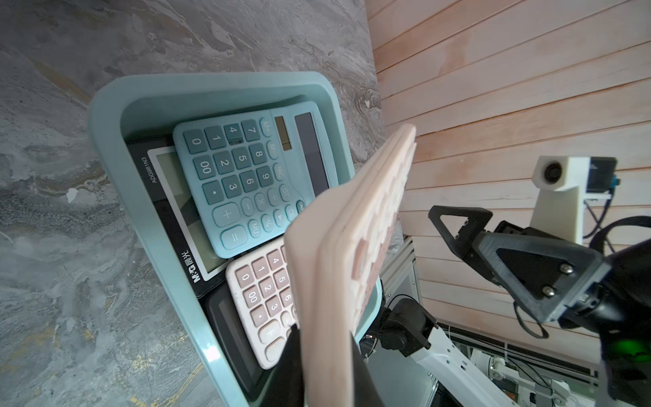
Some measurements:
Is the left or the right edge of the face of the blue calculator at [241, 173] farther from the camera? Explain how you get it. Normal (right, down, forward): (0.54, -0.01, -0.84)
Result: The right edge
